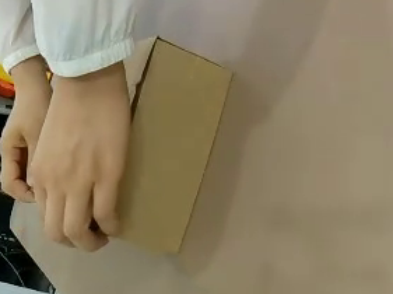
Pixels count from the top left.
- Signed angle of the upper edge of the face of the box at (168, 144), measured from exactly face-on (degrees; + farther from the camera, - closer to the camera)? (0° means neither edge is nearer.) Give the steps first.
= Normal (right, down, forward): x=0.50, y=0.07, z=-0.86
Result: -4
